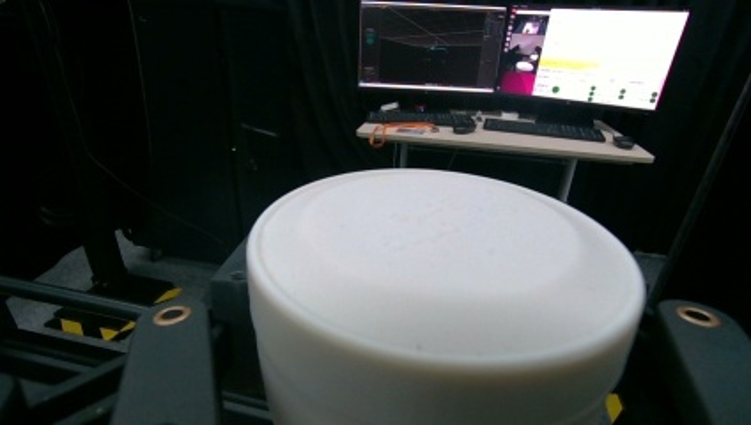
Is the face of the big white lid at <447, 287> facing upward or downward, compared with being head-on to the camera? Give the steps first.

Normal (right, down, forward): x=0.03, y=-0.85, z=-0.53
Result: Upward.

